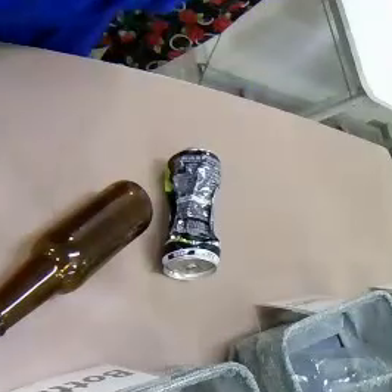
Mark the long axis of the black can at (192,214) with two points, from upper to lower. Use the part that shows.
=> (192,149) and (193,279)
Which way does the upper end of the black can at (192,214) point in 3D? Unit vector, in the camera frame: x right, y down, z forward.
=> x=-0.02, y=-0.89, z=0.46
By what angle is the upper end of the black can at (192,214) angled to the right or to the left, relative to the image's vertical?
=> 0 deg
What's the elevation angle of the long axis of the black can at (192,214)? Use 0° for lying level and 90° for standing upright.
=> 1 deg
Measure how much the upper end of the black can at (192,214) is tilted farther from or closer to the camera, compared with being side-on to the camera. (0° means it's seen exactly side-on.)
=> farther by 26 deg
